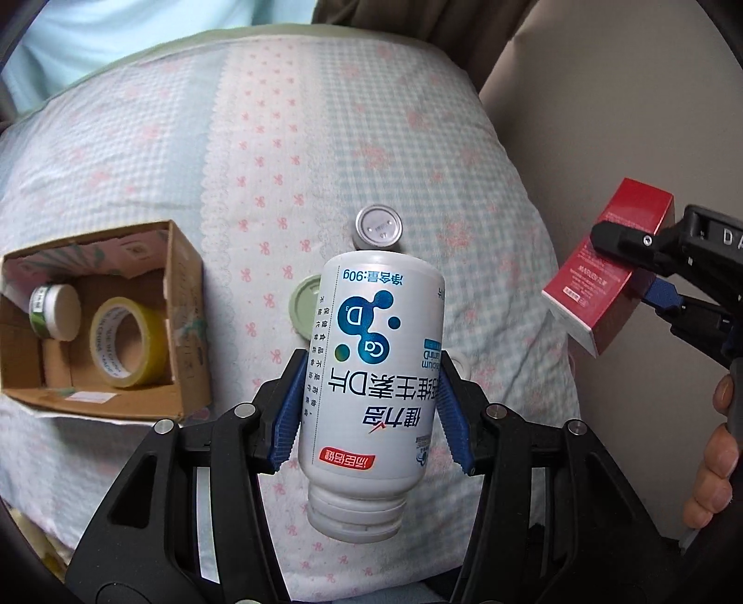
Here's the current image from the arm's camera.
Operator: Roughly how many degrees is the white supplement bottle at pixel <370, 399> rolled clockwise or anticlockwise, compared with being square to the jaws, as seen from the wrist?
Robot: clockwise by 6°
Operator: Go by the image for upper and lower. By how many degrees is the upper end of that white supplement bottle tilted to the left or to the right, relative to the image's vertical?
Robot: right by 6°
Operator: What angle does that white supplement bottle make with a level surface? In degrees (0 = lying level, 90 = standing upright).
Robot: 2°
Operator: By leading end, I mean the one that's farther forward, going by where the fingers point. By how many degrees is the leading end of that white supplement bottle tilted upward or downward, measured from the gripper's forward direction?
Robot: up by 62°
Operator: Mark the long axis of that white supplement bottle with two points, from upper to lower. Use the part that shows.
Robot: <385, 251> and <353, 542>
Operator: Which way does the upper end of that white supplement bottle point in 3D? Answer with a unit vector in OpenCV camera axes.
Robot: (0.10, -0.98, 0.15)
